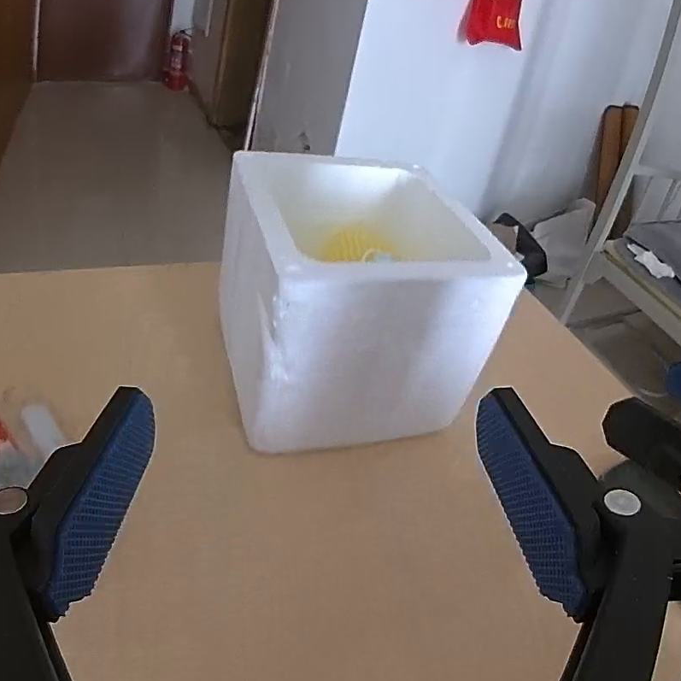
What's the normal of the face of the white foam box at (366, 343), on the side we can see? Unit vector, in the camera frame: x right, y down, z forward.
[0.30, 0.67, -0.68]
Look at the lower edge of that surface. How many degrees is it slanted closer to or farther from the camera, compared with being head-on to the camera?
Farther by 46°
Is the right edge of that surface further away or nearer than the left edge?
Further away
